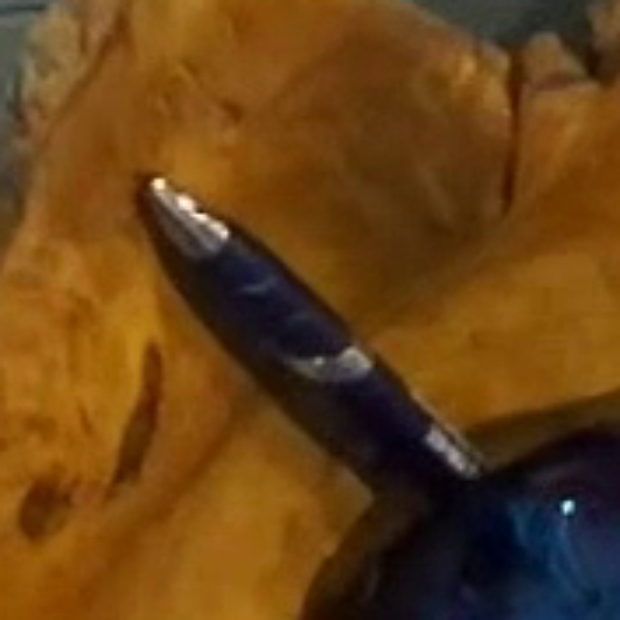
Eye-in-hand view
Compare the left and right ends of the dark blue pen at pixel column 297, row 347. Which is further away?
right
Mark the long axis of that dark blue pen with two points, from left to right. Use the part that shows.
column 138, row 187 and column 453, row 502
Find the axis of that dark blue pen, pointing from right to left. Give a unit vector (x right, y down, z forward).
x=-0.48, y=-0.49, z=-0.73
